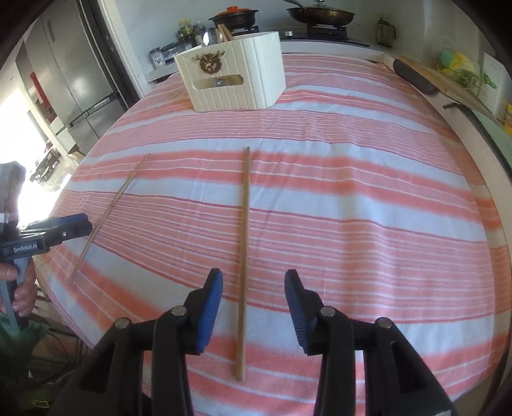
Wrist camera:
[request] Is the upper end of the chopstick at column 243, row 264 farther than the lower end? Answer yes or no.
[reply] yes
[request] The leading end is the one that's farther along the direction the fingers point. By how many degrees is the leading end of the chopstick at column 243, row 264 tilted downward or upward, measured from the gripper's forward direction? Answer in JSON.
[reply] {"direction": "up", "degrees": 43}
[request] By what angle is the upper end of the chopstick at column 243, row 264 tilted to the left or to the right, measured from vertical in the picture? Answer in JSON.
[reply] {"direction": "right", "degrees": 2}
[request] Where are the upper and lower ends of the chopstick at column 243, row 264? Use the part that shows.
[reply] column 248, row 147 and column 240, row 380
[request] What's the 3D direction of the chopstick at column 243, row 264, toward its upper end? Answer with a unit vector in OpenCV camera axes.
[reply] (0.00, -0.80, 0.59)
